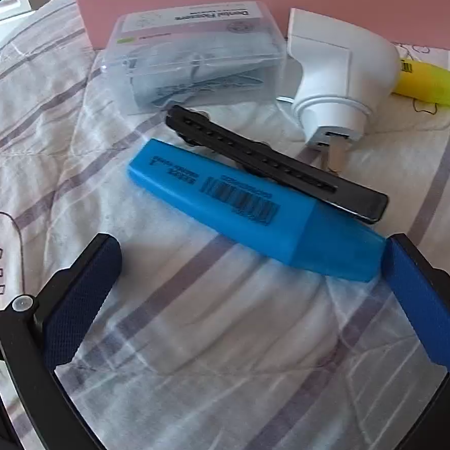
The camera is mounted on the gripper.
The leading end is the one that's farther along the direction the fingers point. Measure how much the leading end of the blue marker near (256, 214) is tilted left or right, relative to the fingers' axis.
Left by 66°

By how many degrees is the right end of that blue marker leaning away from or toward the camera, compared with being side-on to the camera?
Toward the camera by 14°

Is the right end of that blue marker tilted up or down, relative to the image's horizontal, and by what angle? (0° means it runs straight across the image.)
Down by 24°

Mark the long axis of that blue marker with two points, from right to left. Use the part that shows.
(381, 265) and (134, 154)

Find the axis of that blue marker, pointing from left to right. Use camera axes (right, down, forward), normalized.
[0.87, 0.42, -0.27]

